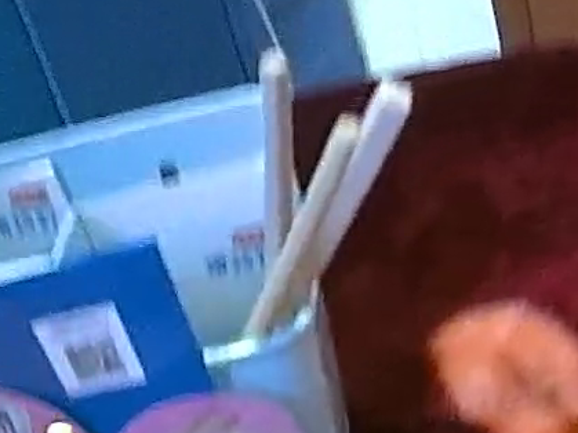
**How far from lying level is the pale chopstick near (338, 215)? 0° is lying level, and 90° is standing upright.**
54 degrees

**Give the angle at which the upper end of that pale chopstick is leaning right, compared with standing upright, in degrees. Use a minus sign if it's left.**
34

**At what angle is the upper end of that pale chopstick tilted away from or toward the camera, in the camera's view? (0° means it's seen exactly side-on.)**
37 degrees toward the camera

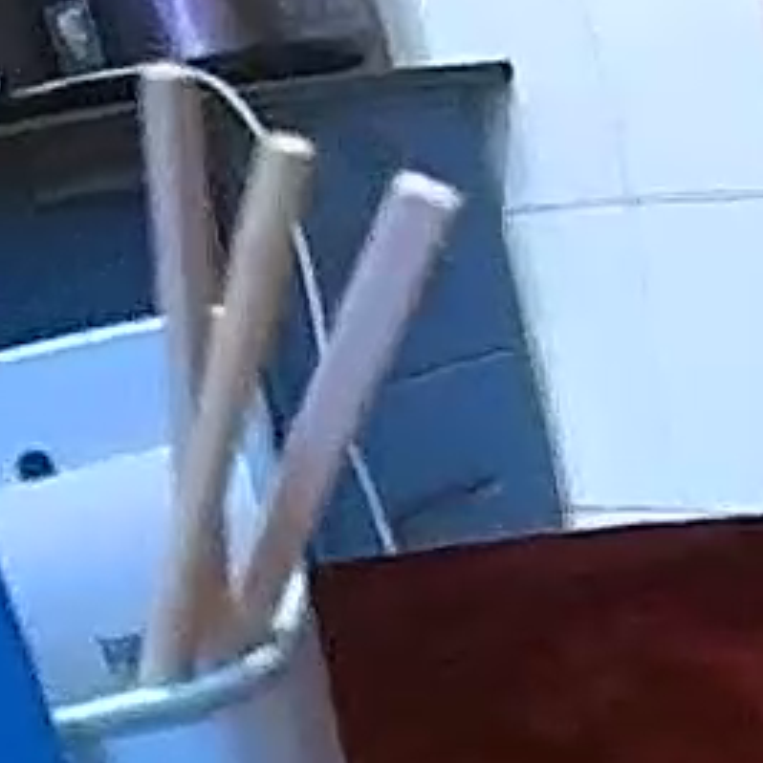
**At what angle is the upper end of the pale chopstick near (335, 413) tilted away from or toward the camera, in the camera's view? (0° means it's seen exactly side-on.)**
23 degrees toward the camera

